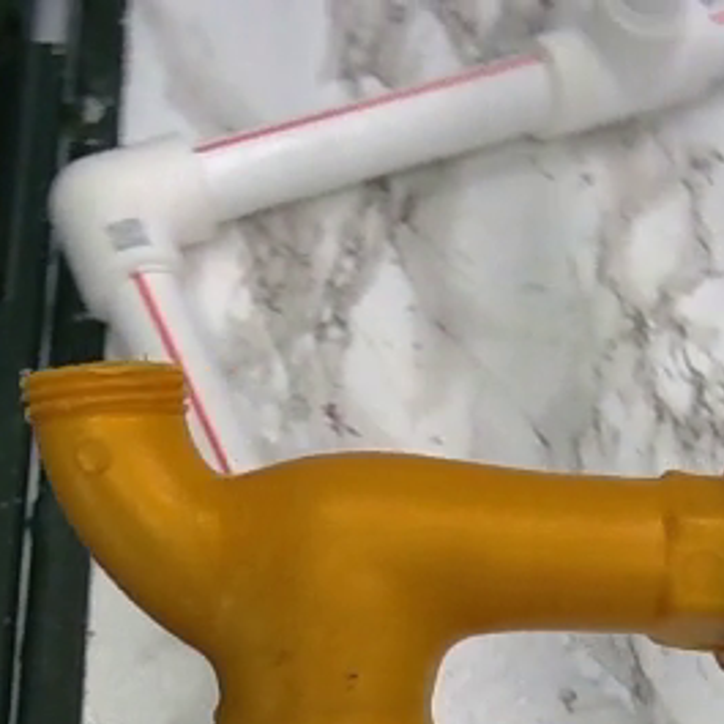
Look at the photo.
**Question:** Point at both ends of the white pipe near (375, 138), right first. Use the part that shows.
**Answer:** (551, 91) and (205, 185)

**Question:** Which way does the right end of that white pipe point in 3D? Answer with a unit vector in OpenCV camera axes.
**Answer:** x=0.91, y=-0.28, z=0.30

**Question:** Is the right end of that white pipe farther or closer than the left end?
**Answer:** Farther

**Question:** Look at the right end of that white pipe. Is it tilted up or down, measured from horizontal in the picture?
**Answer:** Up

